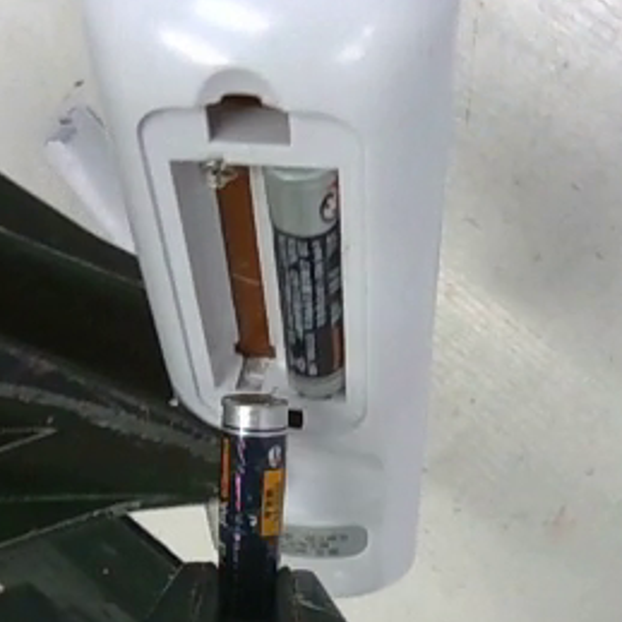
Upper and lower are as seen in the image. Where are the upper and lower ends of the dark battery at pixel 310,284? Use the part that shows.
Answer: 298,165 and 321,398
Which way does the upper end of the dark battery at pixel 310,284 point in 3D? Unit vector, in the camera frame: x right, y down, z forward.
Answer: (-0.07, -0.73, -0.68)
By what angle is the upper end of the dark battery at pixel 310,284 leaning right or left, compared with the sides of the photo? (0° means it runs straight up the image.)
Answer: 6° left
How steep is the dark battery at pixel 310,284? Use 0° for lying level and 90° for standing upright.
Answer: 30°
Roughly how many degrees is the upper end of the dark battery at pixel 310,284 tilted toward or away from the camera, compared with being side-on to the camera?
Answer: 42° toward
